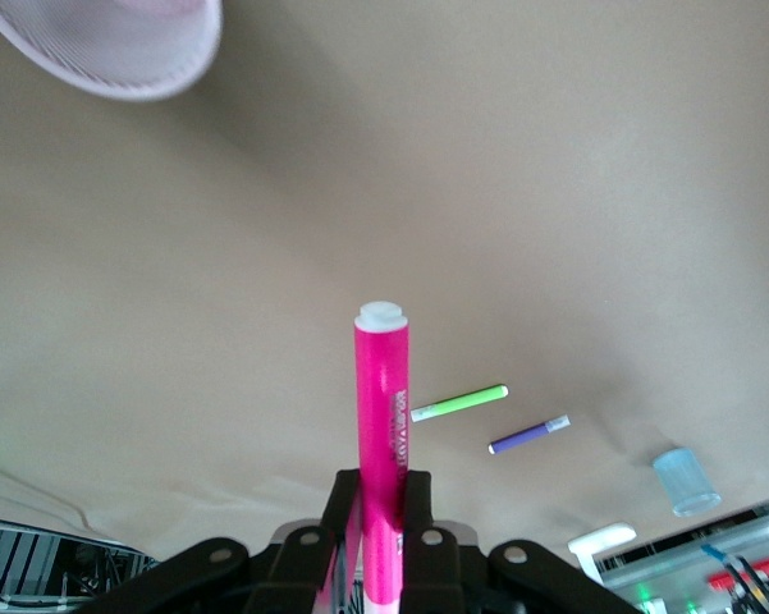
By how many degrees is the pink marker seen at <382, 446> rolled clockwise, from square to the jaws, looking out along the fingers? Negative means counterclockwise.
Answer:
3
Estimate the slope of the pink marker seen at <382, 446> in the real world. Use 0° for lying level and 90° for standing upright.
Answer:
31 deg
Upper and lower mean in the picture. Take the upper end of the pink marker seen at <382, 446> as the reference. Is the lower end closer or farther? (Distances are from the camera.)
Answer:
farther
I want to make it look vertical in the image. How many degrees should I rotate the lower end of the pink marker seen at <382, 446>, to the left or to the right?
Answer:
0 deg
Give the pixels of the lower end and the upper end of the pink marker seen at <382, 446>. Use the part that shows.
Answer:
<381, 613> and <383, 302>
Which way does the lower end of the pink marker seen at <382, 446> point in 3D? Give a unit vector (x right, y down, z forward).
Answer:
[-0.01, 0.96, 0.27]
